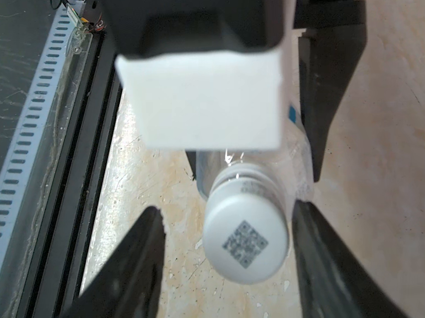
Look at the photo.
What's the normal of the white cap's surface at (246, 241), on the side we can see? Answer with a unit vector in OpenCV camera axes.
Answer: [-0.17, 0.42, -0.89]
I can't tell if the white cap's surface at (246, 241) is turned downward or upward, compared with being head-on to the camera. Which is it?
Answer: downward
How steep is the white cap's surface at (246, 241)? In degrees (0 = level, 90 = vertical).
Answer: 32 degrees
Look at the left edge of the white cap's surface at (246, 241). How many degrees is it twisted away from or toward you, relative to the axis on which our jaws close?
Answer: 6 degrees away from me
